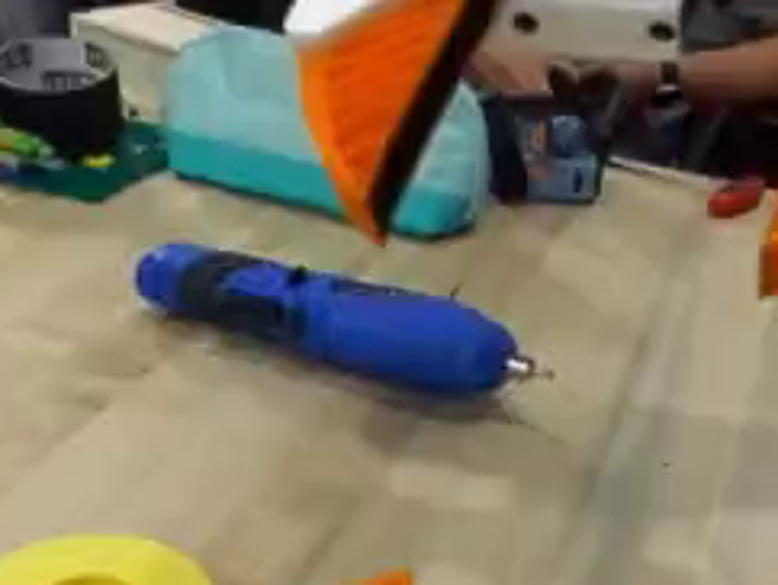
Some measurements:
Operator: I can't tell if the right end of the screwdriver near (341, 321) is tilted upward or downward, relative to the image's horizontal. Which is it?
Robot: Down
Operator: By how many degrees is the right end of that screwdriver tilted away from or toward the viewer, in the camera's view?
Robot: 25° toward
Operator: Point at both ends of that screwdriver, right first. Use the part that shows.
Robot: (537, 375) and (137, 264)
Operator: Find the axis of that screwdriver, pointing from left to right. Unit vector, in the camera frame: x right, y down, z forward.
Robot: x=0.90, y=0.23, z=-0.37
